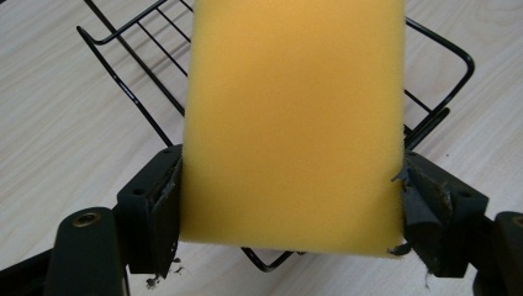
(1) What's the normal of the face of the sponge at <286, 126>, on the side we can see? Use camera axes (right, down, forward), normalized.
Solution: x=-0.03, y=-0.03, z=-1.00
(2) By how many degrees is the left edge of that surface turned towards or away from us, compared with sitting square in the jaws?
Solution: Away by 2 degrees.
